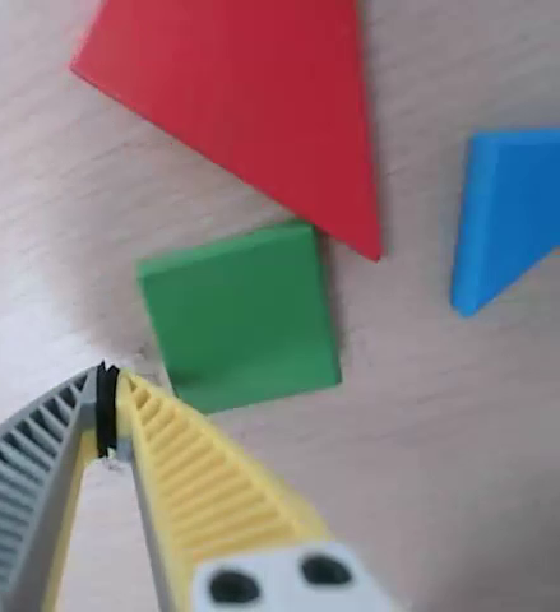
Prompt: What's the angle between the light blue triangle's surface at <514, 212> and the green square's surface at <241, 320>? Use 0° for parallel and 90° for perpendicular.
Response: 7°

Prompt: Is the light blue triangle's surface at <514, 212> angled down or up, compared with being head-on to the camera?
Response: Down

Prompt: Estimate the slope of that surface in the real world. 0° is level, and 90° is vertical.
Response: 5°

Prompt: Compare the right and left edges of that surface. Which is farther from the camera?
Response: The right edge

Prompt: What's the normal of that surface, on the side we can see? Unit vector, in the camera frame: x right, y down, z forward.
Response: x=0.23, y=0.32, z=-0.92

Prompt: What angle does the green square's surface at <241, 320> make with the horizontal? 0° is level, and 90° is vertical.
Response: 2°

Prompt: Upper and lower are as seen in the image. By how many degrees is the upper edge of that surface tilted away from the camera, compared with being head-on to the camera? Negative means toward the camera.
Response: -27

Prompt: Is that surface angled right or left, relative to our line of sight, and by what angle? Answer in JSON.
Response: {"direction": "right", "degrees": 7}

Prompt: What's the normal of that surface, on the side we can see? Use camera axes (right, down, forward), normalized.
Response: x=0.17, y=0.42, z=-0.89

